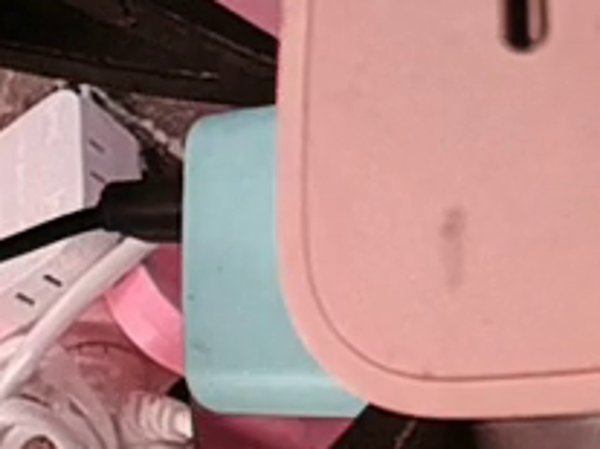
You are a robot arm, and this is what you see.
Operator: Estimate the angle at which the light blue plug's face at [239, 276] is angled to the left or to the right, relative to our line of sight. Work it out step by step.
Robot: Normal (right, down, forward): [-0.49, -0.18, -0.85]
Result: 33 degrees to the left
